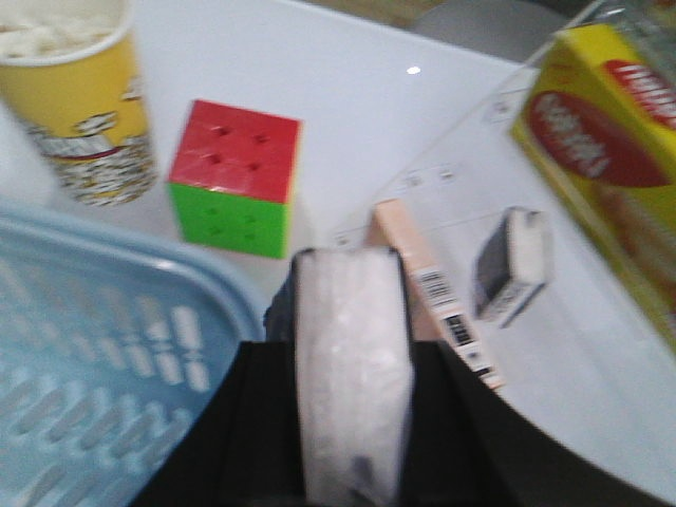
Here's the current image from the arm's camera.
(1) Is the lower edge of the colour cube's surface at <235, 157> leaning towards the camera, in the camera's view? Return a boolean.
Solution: True
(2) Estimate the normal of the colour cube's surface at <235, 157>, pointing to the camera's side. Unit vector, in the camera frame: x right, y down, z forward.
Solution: (0.16, -0.50, -0.85)
